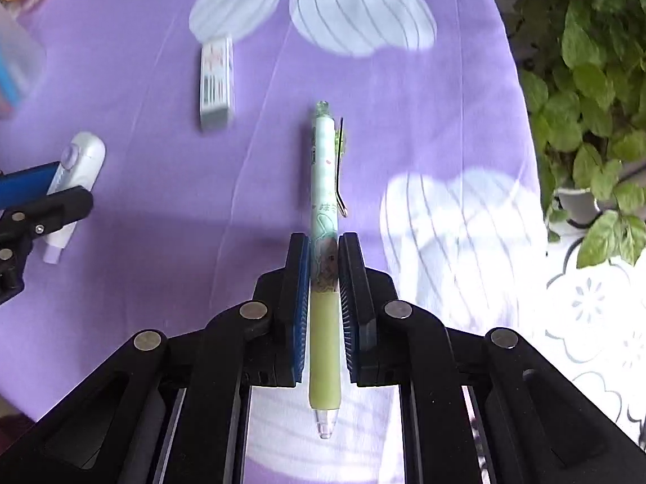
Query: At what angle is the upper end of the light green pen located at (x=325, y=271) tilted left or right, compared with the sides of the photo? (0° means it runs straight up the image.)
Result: 1° left.
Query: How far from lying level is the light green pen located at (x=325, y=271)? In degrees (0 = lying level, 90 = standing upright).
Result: 8°.
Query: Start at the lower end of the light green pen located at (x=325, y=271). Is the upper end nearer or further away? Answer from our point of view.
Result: Further away.
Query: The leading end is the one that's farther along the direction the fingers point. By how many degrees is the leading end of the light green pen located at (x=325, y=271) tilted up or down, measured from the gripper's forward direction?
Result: 46° up.
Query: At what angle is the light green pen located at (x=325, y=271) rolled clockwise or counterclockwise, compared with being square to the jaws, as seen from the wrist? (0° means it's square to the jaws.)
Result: 1° counterclockwise.
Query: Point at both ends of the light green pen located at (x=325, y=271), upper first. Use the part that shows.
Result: (x=323, y=101) and (x=326, y=438)
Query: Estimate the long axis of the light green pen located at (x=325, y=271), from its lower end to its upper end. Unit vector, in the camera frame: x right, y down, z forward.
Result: x=-0.01, y=-0.97, z=0.25
